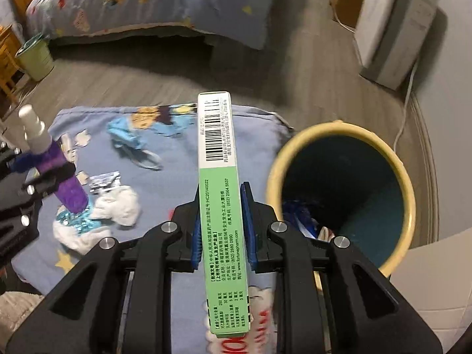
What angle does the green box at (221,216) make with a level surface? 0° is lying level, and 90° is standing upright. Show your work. Ends: upper (214,92); lower (231,337)
Axis, lower to upper (right, down, forward): [-0.08, -0.98, 0.19]
Up: [0.02, -0.38, -0.92]
Result: 11 degrees
